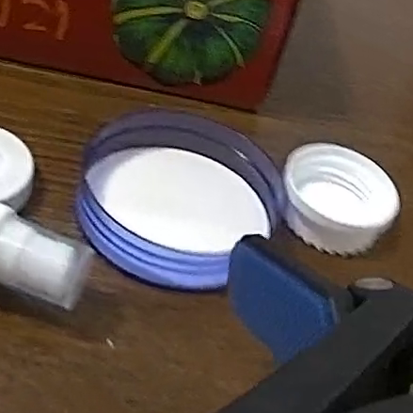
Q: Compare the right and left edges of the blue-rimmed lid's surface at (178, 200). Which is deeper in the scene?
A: the right edge
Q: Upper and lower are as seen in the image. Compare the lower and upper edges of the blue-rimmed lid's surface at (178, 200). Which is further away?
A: the upper edge
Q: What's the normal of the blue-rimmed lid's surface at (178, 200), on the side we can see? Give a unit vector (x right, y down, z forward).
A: (0.31, -0.70, -0.65)
